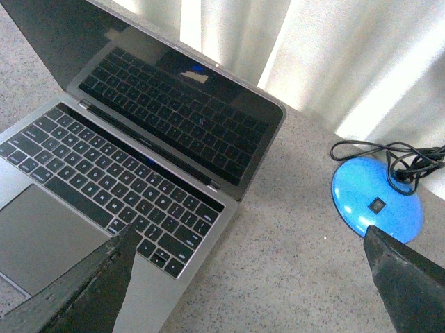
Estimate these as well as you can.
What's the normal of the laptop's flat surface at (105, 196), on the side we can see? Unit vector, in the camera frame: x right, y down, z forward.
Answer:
[0.16, -0.51, -0.85]
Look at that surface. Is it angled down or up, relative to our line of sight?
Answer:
Up
